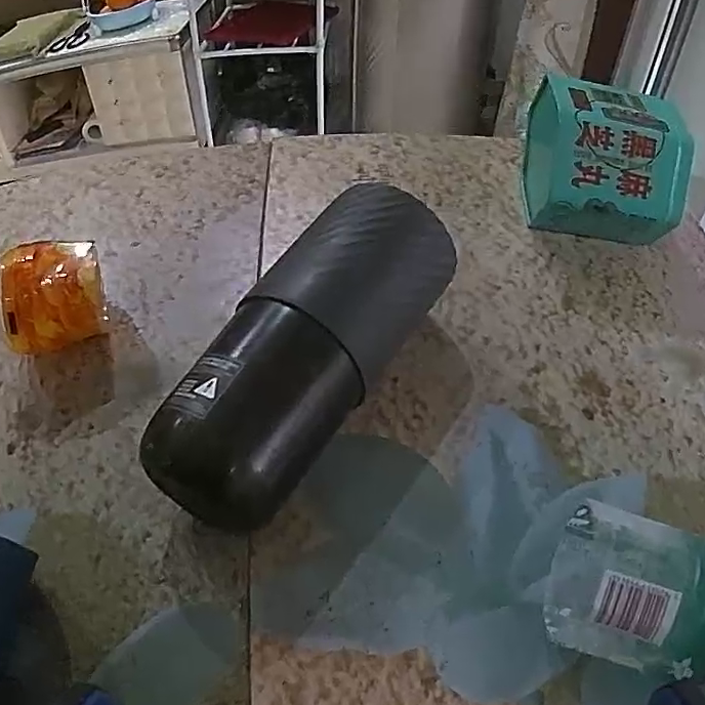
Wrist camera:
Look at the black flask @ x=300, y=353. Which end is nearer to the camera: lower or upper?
the lower end
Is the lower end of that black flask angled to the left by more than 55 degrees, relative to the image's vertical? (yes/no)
no
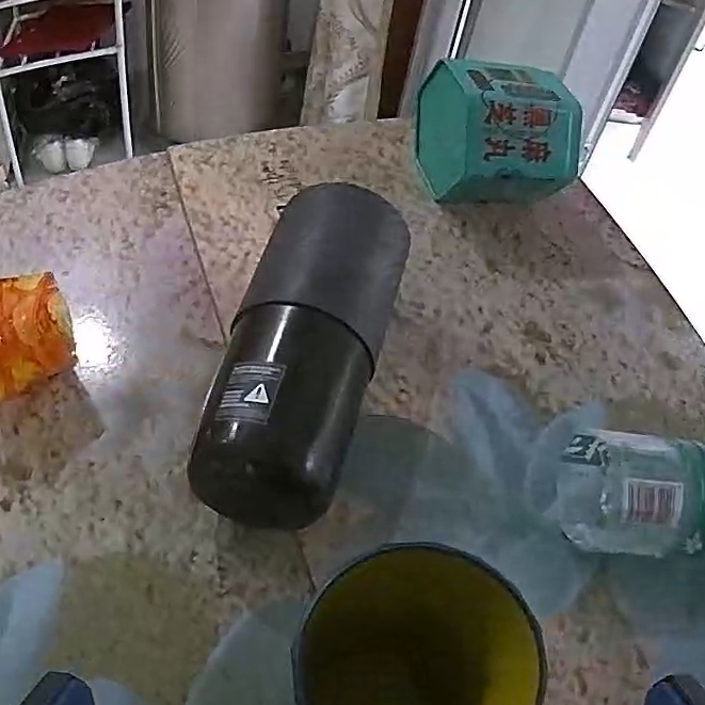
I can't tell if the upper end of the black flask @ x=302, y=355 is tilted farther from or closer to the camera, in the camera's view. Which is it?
farther from the camera
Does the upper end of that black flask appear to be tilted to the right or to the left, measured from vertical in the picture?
to the right
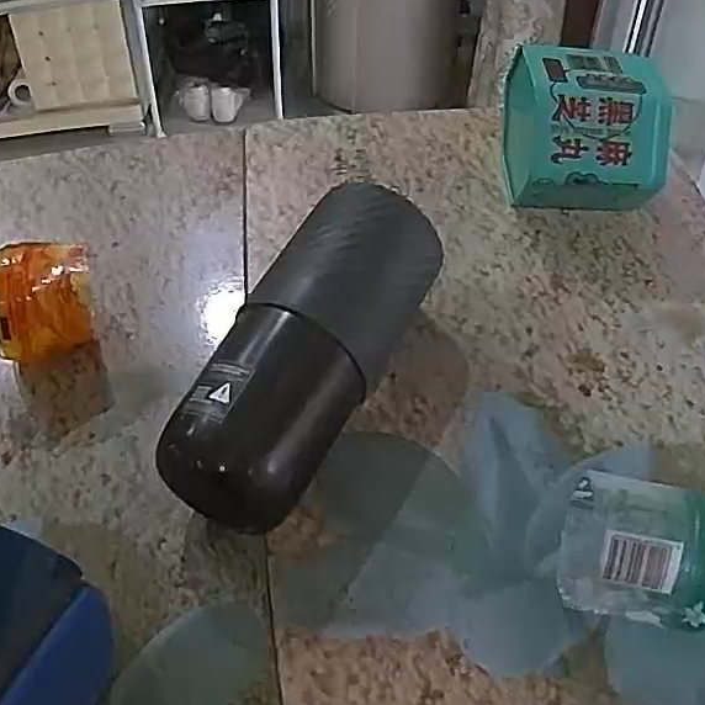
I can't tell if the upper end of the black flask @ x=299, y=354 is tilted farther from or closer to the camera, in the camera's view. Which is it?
farther from the camera
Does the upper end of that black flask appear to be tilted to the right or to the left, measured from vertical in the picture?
to the right
